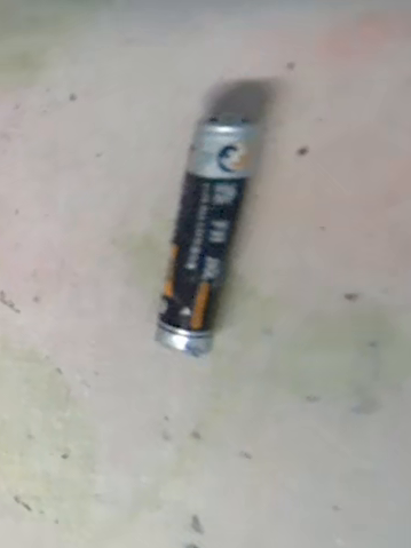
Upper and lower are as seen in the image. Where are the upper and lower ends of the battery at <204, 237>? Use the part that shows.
<228, 116> and <181, 353>
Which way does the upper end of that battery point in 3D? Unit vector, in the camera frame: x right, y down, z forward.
(0.16, -0.96, -0.25)
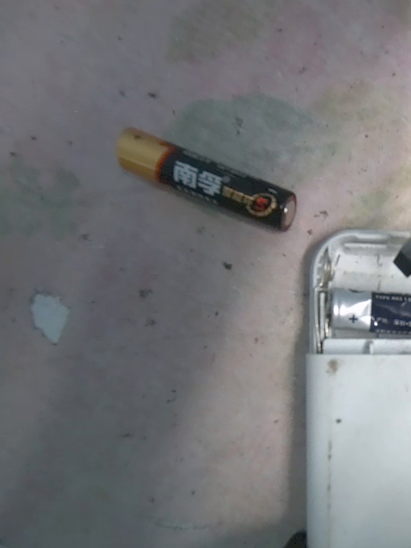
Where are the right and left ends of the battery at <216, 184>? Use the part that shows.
<294, 216> and <116, 144>
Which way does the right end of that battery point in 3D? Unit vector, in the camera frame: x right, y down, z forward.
(0.84, 0.31, -0.44)
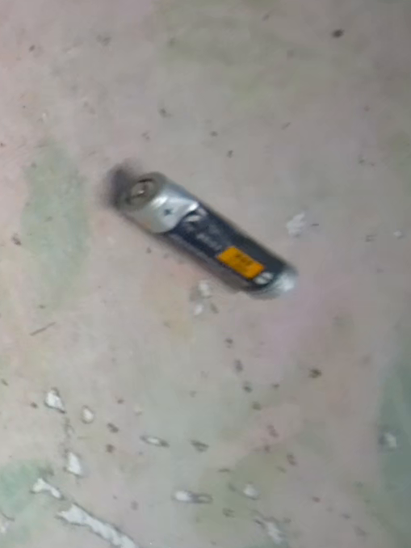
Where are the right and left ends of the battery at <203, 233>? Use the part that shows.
<287, 293> and <129, 180>
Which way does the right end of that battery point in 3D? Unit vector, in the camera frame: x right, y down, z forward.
(0.54, 0.50, 0.67)
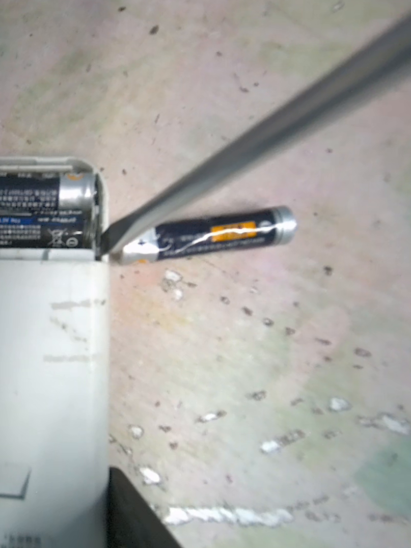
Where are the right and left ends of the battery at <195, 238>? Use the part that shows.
<296, 221> and <115, 252>
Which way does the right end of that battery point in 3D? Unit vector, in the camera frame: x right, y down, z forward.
(0.91, -0.15, 0.39)
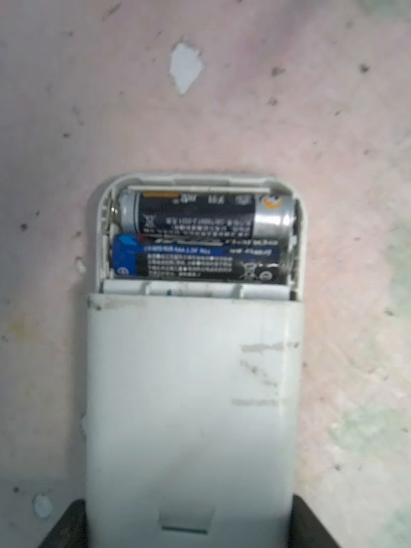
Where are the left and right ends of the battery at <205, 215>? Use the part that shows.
<116, 212> and <295, 218>
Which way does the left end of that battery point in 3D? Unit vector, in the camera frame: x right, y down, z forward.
(-1.00, -0.05, 0.05)
